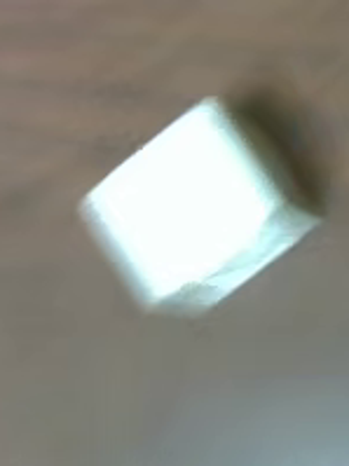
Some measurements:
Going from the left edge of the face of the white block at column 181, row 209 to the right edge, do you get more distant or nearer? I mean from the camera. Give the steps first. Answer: Normal (right, down, forward): x=-0.43, y=-0.11, z=-0.90
Result: nearer
